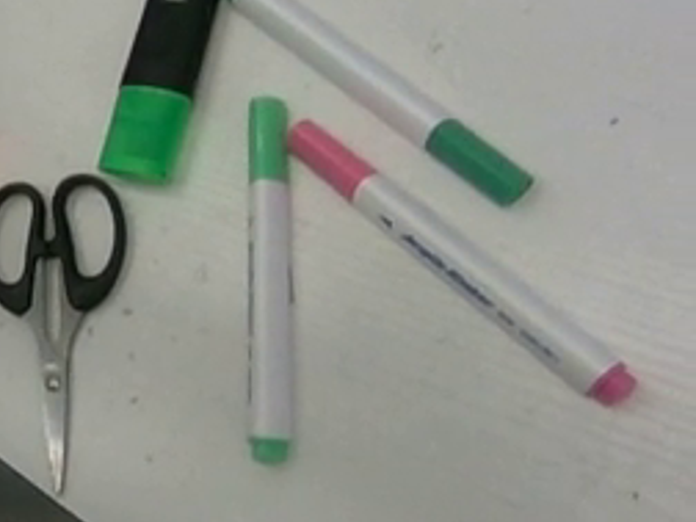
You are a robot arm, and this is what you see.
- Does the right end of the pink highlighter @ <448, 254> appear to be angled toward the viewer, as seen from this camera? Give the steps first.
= Ends: right <627, 396>; left <292, 130>
Axis, left to right (right, down, forward): (0.71, 0.66, -0.27)
Result: Yes.
